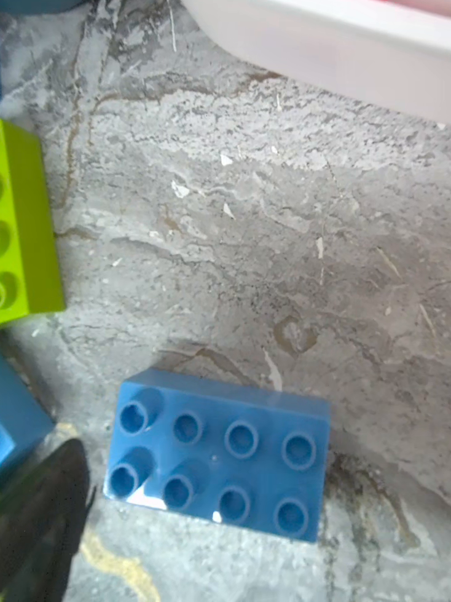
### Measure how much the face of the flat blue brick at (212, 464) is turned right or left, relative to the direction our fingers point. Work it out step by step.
Normal (right, down, forward): x=-0.27, y=0.03, z=-0.96
Fingers: x=0.12, y=-0.59, z=0.80
Result: Left by 10 degrees.

